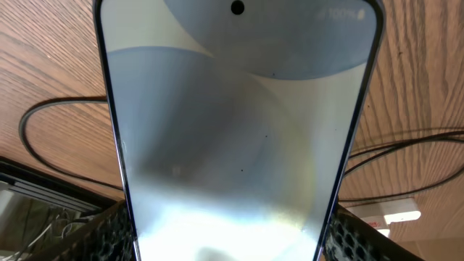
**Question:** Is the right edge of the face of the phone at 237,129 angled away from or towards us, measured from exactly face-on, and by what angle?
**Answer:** 2 deg towards

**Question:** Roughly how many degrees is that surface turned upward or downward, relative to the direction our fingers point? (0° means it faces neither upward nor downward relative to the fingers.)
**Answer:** 3 deg up

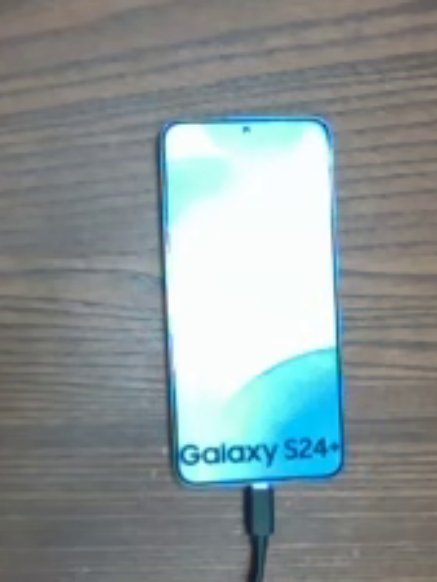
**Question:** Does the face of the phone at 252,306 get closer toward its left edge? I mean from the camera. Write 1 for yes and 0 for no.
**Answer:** 1

